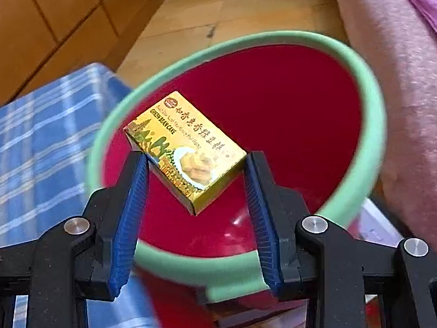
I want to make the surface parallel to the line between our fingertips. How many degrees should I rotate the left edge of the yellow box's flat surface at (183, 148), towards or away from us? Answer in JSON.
{"turn": "towards", "degrees": 7}
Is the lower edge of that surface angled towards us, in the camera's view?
Yep.
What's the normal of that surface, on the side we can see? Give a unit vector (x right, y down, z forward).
(-0.07, -0.43, -0.90)
